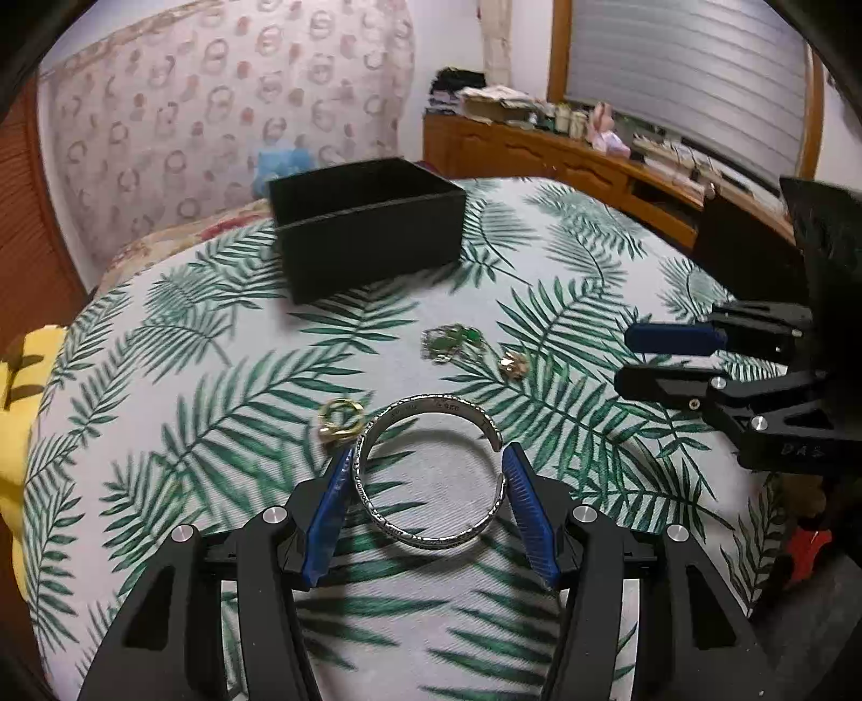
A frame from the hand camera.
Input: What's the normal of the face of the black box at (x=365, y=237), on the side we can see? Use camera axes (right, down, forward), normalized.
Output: (0.46, 0.66, -0.59)
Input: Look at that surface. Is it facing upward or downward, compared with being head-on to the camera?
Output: Down
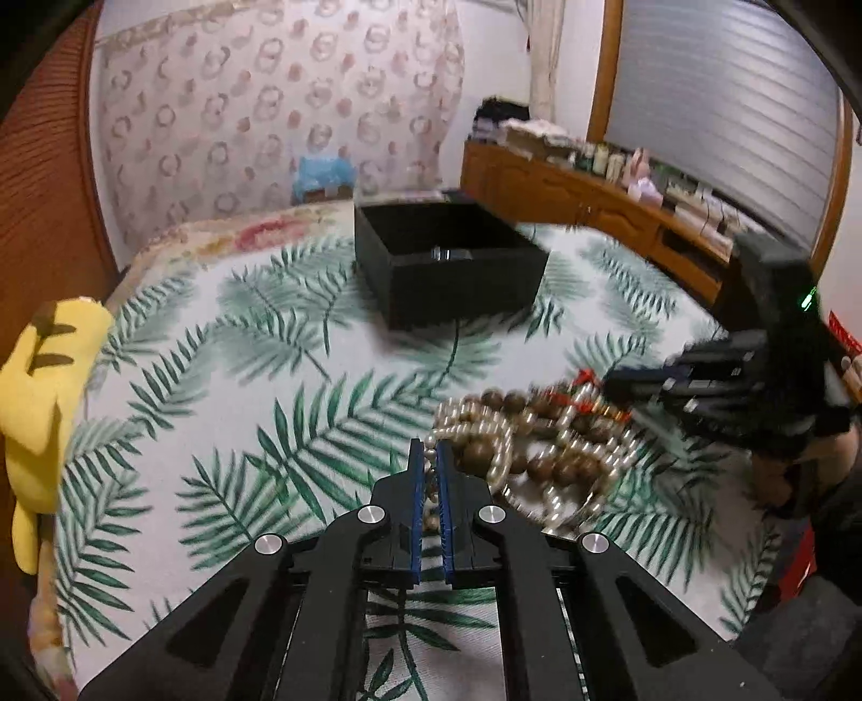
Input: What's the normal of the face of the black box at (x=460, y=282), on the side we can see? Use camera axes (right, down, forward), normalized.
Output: (0.36, 0.67, -0.65)
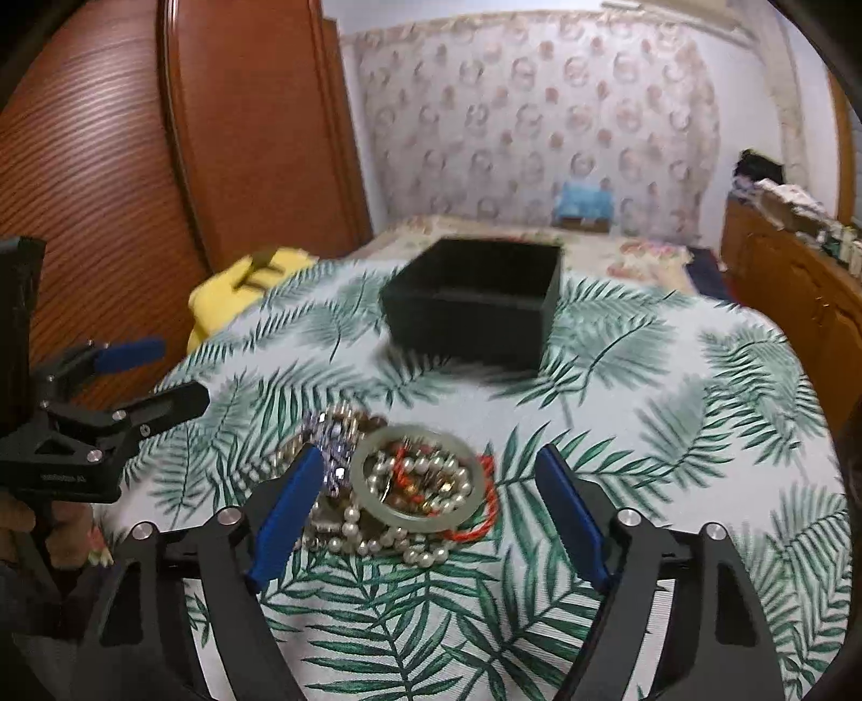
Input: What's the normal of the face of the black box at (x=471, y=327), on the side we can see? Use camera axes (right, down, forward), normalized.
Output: (-0.41, 0.61, -0.68)
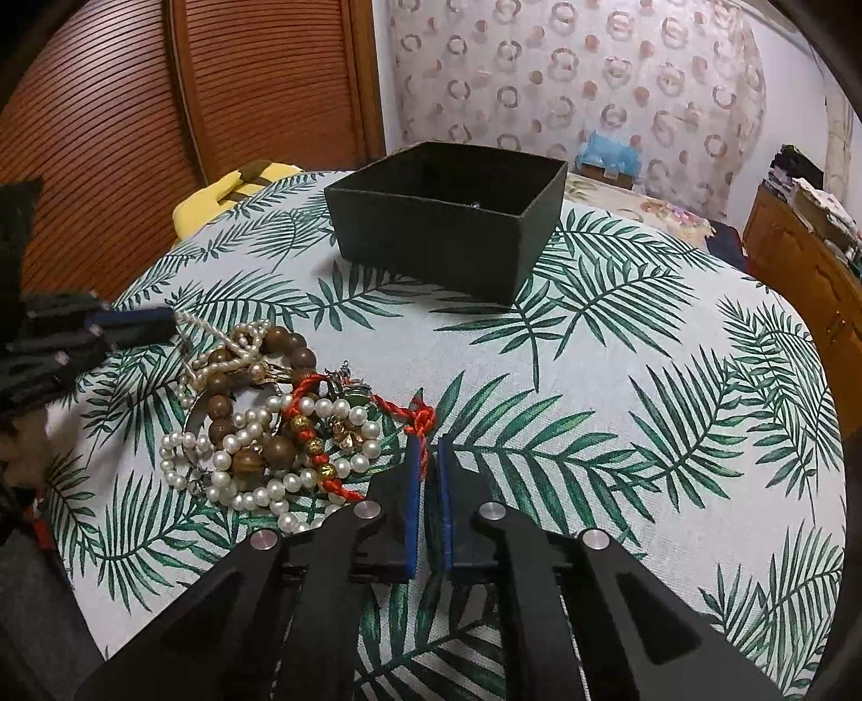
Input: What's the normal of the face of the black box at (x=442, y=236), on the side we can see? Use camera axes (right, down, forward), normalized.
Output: (-0.49, 0.69, -0.53)
